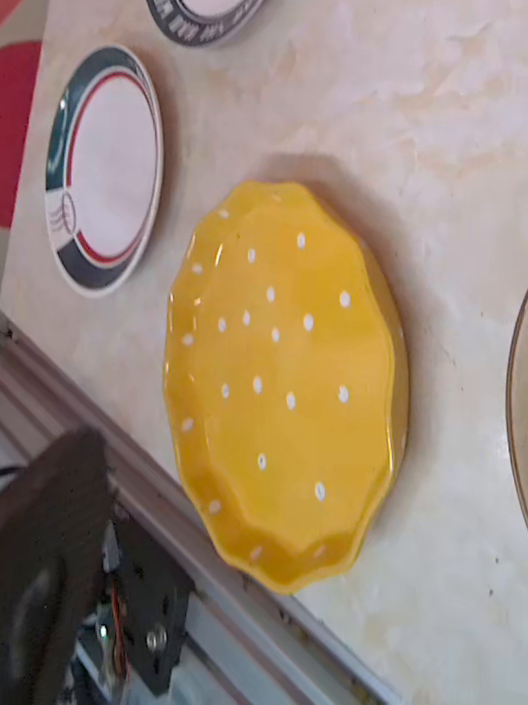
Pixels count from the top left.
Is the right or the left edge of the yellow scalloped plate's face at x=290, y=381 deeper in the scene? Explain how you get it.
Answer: Normal (right, down, forward): [-0.78, 0.14, -0.62]
Result: left
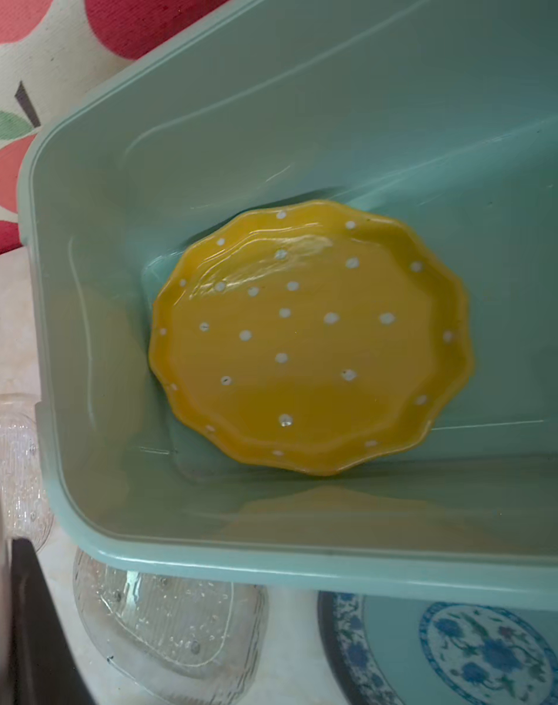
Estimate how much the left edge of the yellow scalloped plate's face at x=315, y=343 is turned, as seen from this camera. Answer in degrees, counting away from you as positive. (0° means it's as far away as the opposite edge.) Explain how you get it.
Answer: Normal (right, down, forward): [0.00, -0.20, -0.98]
Result: -4
